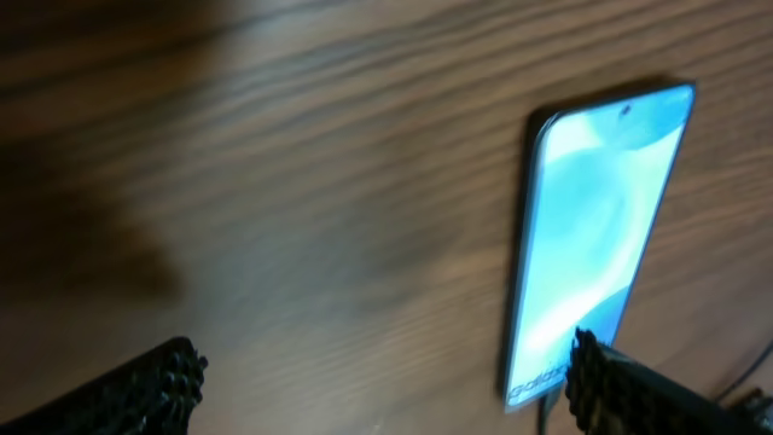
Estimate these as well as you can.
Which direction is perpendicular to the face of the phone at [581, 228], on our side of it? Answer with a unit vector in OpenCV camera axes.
x=0.39, y=0.46, z=-0.80
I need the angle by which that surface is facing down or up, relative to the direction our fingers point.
Down by 4°.
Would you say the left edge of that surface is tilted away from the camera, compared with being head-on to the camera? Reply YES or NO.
NO
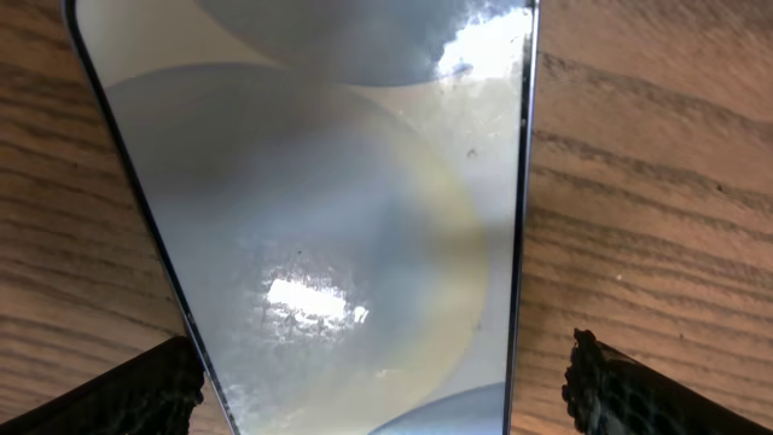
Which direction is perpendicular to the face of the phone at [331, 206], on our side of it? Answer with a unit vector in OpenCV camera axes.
x=0.11, y=0.42, z=-0.90
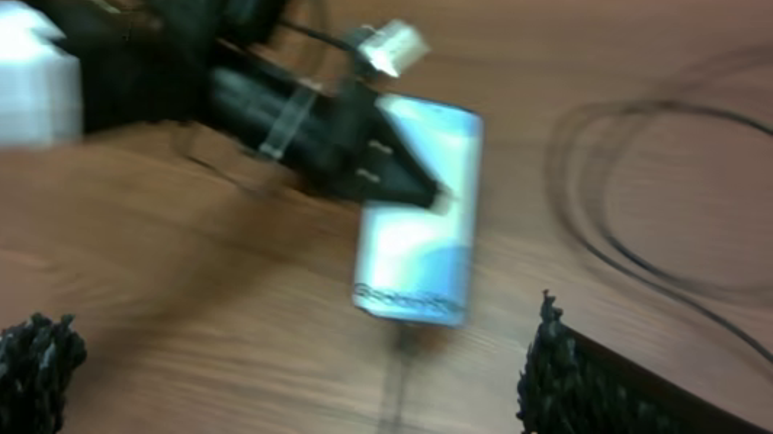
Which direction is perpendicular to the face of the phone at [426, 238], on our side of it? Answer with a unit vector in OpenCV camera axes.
x=0.04, y=-0.20, z=-0.98
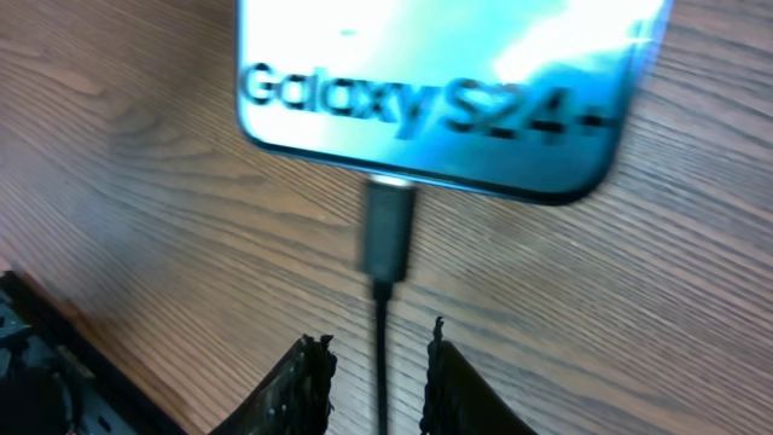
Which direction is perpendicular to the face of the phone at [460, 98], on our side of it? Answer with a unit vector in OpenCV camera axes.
x=-0.38, y=0.24, z=-0.89
